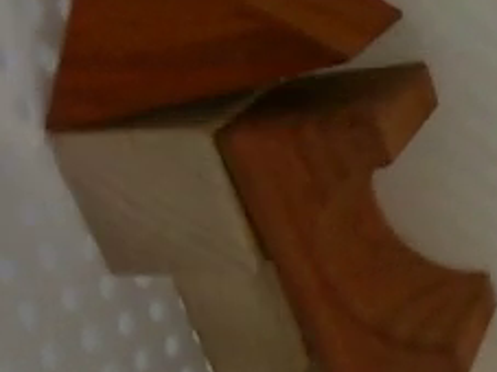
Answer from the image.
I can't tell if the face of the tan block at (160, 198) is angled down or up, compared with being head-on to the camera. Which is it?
Down

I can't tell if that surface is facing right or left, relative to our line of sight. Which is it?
Left

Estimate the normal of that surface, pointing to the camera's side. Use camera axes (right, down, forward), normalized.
(-0.42, 0.40, -0.82)

